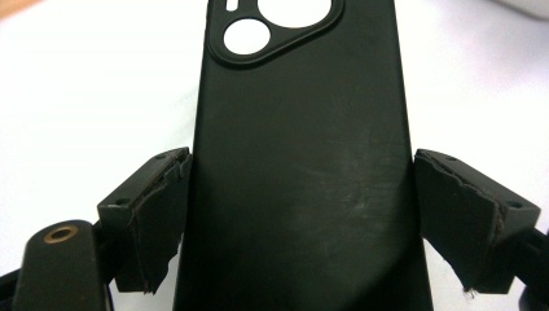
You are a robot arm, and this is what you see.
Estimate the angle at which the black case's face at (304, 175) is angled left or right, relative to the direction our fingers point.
Right by 1°.
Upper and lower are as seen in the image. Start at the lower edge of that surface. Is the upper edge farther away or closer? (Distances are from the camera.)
Farther away.
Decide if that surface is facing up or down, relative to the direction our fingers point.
Up.
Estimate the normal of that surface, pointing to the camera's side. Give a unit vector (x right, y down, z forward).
x=0.02, y=-0.29, z=-0.96
